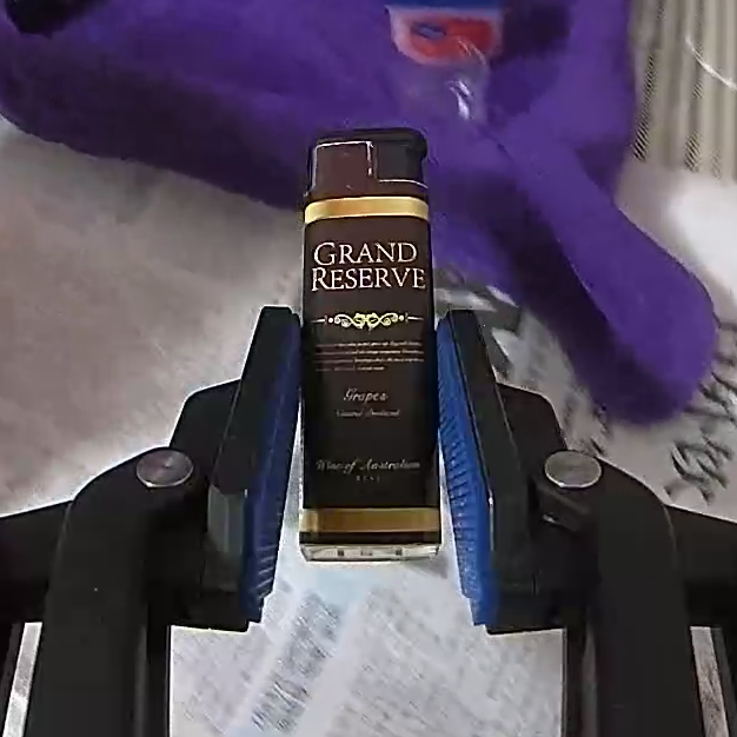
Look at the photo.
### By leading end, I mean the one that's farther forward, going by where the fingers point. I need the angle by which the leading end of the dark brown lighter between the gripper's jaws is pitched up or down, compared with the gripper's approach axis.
45 deg up.

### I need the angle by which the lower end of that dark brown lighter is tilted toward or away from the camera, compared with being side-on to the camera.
16 deg toward.

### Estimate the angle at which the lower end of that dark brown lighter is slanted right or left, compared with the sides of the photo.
0 deg.

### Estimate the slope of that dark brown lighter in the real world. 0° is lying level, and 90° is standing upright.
8 deg.

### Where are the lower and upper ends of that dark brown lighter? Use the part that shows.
column 369, row 561 and column 366, row 130

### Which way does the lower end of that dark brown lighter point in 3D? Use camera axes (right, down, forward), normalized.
x=0.01, y=0.98, z=-0.22

